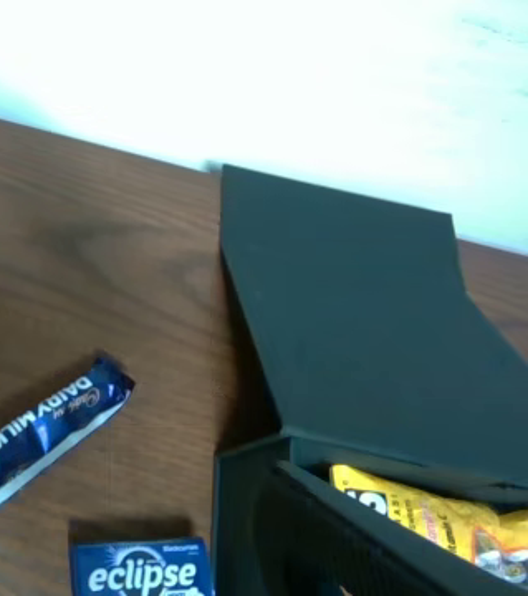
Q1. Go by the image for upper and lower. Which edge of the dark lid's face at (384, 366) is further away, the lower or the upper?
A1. Upper

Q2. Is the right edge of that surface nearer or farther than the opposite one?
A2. Farther

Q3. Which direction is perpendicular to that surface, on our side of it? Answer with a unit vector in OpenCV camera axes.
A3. x=0.43, y=-0.76, z=-0.49

